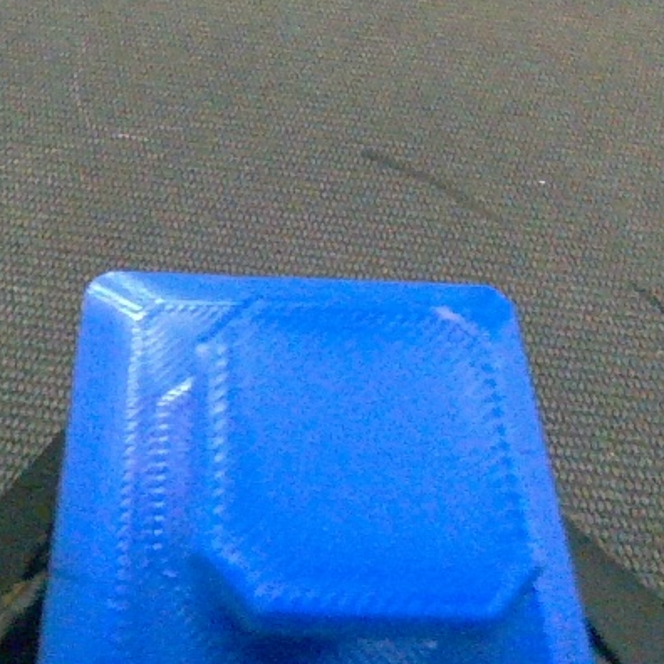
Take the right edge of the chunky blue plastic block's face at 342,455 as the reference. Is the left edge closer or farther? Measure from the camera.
Closer.
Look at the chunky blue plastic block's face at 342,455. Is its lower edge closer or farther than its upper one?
Closer.
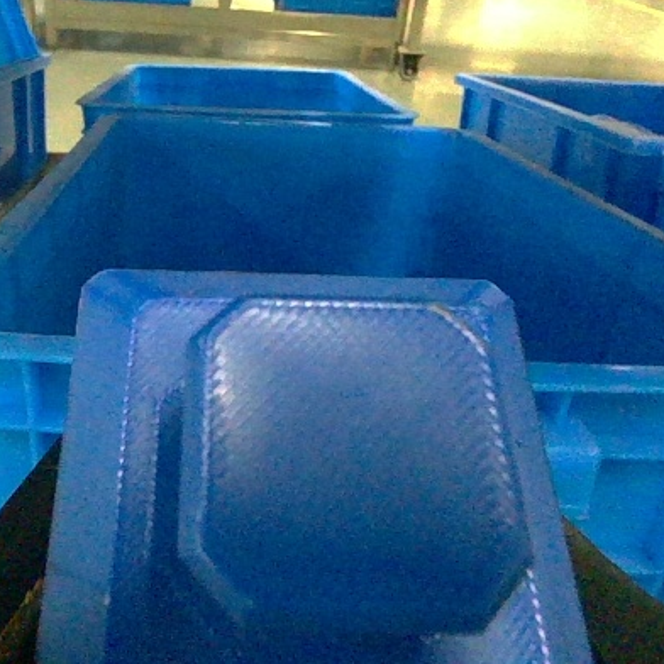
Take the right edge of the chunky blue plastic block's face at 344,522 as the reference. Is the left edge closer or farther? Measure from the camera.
Closer.
